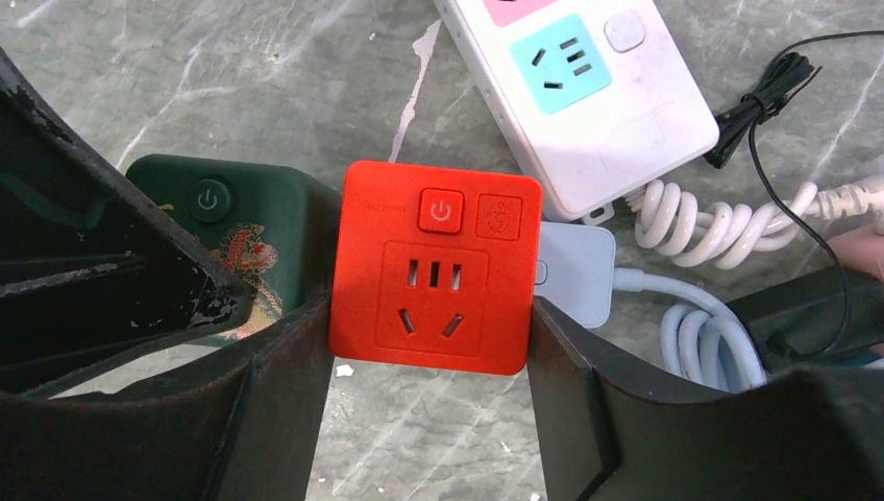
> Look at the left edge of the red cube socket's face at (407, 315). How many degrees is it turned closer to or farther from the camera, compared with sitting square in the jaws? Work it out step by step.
Normal (right, down, forward): [-0.07, 0.04, -1.00]
Line between the fingertips: [1.00, 0.00, -0.02]
Result: Farther by 3 degrees.
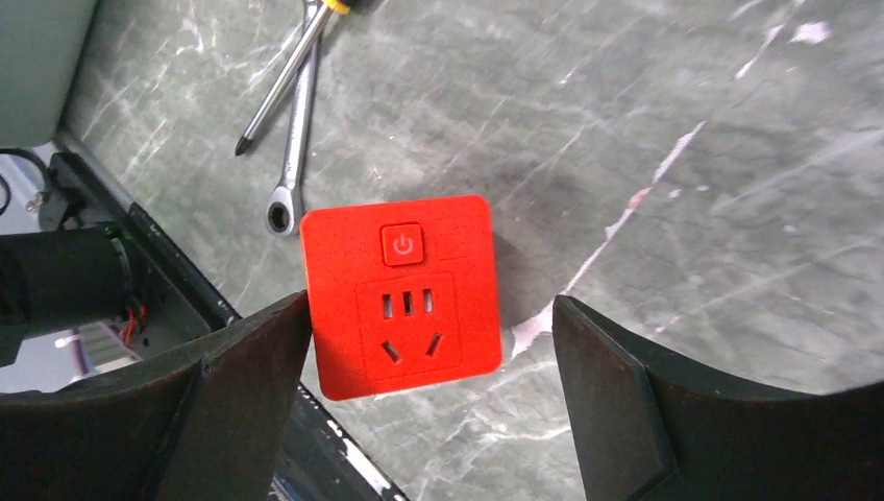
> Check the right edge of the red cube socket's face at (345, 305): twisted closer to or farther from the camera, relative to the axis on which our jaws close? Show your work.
Normal (right, down, forward): [0.22, 0.06, -0.97]
Line between the fingertips: [1.00, 0.00, -0.02]
Result: Farther.
